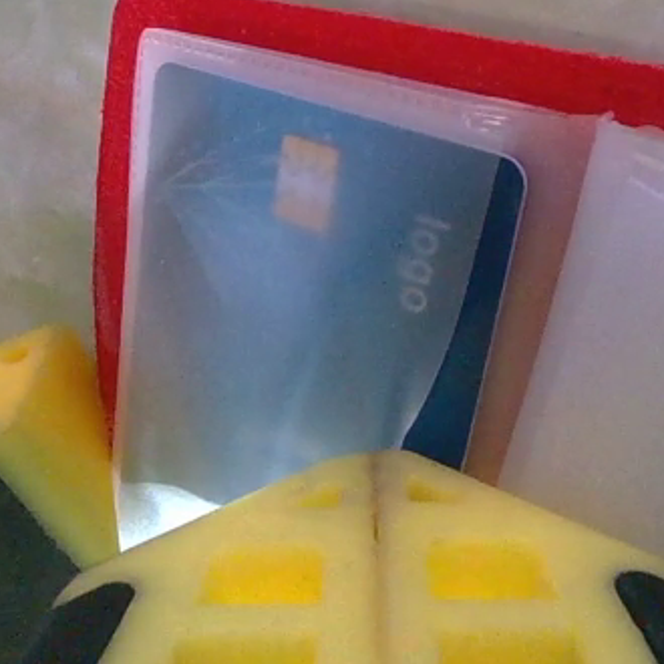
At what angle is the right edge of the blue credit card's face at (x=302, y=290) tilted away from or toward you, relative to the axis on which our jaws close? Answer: Toward me by 33 degrees
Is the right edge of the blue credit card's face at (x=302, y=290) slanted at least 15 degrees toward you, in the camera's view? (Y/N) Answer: Y
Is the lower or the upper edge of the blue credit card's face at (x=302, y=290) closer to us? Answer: The upper edge
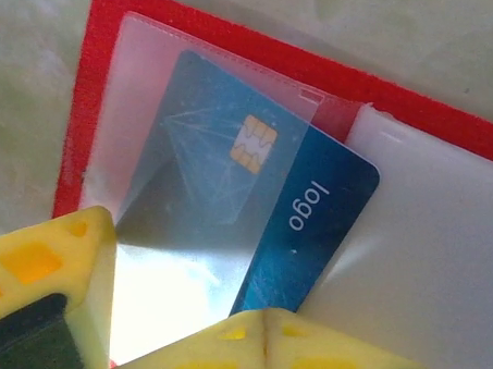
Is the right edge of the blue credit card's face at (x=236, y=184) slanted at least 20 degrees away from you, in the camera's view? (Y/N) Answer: N
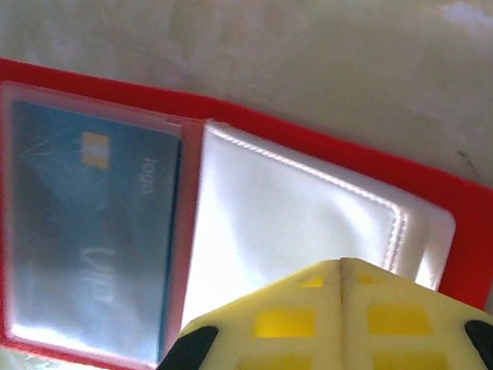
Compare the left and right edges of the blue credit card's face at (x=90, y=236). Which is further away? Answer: The left edge
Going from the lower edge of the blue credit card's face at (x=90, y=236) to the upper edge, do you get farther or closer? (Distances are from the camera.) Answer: Closer
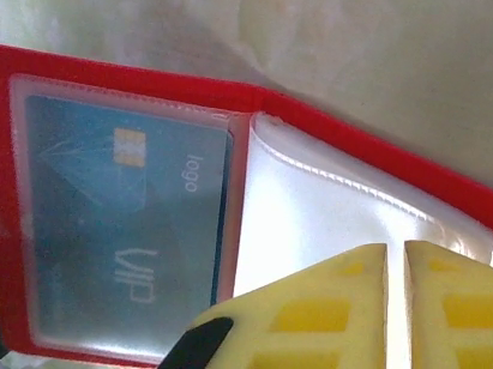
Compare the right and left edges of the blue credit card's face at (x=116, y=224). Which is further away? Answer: The left edge
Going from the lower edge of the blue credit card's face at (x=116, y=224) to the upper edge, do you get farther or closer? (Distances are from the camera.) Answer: Closer
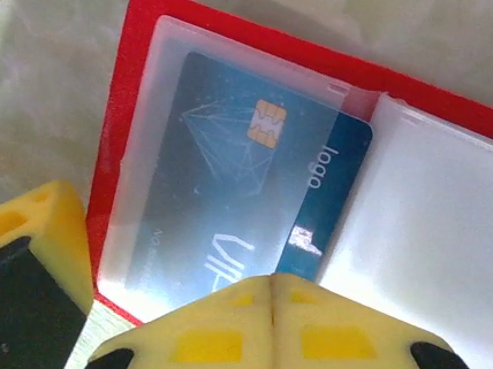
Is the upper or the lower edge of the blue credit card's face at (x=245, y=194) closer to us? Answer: The upper edge
